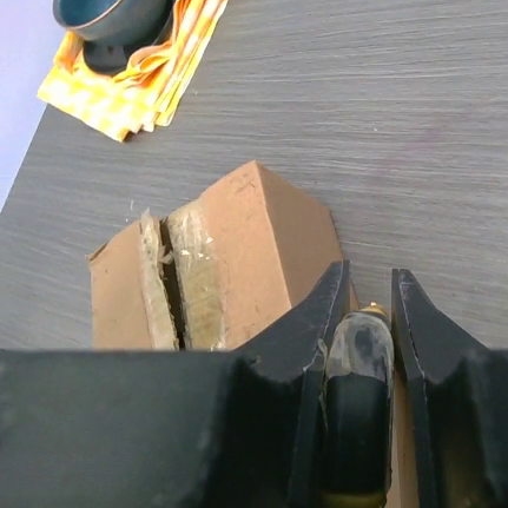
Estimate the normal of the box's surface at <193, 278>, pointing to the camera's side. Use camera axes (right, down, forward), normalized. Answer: x=-0.56, y=-0.22, z=-0.80
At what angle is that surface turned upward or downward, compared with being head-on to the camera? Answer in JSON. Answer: {"direction": "up", "degrees": 14}
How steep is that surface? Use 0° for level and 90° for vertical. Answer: 3 degrees
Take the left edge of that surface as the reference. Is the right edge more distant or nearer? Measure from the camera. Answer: nearer
